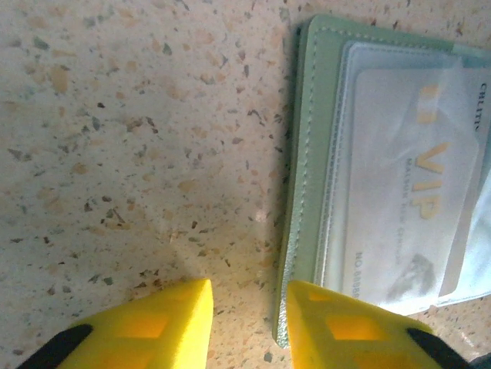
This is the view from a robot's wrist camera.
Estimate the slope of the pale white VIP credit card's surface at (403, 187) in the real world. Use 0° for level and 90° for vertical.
3 deg
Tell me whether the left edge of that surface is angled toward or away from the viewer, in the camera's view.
toward
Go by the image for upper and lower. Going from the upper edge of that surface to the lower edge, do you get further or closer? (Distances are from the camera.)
further
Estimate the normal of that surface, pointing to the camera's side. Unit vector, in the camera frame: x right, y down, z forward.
(0.37, 0.22, -0.90)
